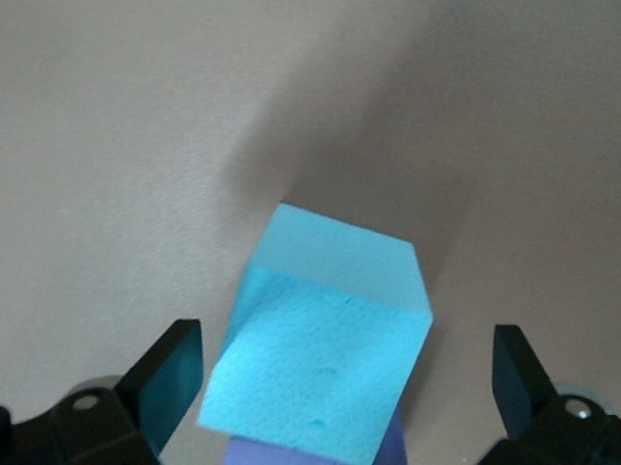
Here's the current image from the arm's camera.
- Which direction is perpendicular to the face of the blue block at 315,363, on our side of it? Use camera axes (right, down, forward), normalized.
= (-0.09, 0.35, -0.93)
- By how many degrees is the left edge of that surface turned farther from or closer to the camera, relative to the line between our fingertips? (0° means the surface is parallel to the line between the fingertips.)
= 2° closer
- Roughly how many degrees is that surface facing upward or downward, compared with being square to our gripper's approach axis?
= 8° down
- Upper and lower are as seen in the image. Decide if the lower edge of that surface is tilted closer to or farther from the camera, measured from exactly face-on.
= Farther
